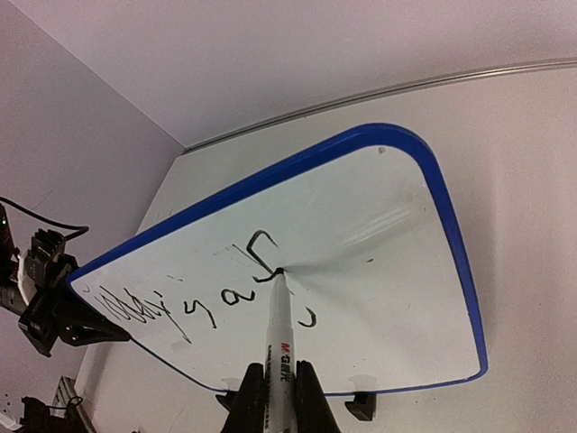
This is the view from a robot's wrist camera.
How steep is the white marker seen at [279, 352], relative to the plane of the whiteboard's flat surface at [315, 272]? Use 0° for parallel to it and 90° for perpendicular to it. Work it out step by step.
Ends: lower [280, 432]; upper [279, 271]
Axis, upper to lower (right, down, forward): [0.03, 0.37, -0.93]
Other normal: [-0.21, 0.65, -0.73]
Result: 66°
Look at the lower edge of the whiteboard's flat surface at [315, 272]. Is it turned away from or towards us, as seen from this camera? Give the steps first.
Normal (right, down, forward): [-0.21, 0.65, -0.73]
Result: away
